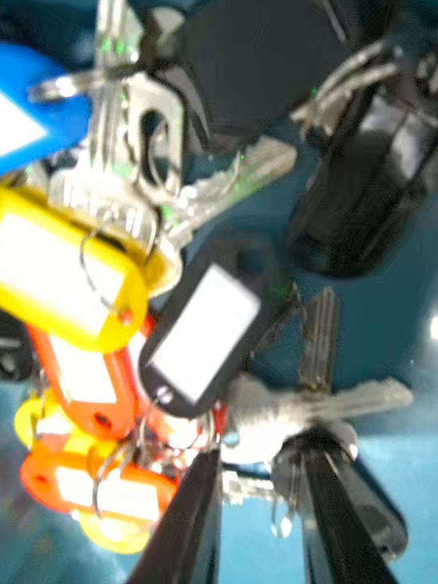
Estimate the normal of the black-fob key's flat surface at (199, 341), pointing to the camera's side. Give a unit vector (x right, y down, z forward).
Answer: x=-0.28, y=0.34, z=-0.90
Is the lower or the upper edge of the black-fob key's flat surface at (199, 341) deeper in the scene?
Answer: The lower edge
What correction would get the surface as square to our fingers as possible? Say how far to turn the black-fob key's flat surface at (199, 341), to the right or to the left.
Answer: Turn it 8° to the right
